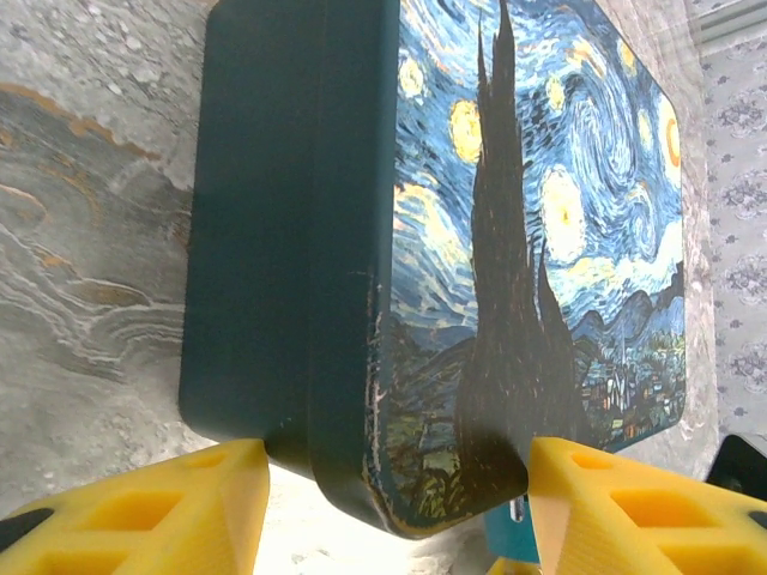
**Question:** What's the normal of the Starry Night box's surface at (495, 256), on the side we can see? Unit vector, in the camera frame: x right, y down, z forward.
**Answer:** [0.70, -0.02, -0.71]

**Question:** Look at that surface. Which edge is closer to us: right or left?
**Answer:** Left.

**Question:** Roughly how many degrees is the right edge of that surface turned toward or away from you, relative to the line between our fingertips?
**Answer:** 46° away.

